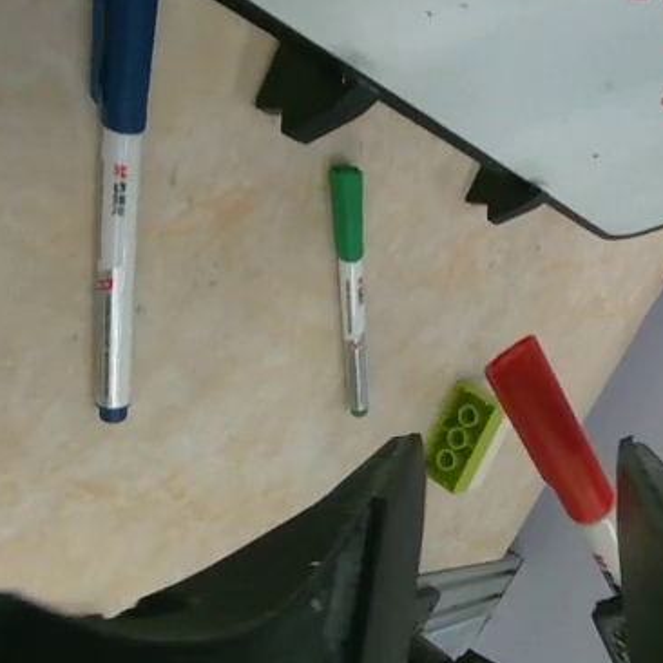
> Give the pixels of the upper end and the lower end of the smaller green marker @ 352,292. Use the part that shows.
345,165 and 359,415
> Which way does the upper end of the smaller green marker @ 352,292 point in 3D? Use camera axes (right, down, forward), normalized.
(-0.06, -0.71, -0.70)
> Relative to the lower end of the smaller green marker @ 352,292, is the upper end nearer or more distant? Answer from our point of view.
Nearer
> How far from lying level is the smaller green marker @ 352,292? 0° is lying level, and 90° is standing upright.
1°
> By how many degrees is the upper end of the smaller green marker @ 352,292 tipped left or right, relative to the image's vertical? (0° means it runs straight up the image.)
Left by 3°
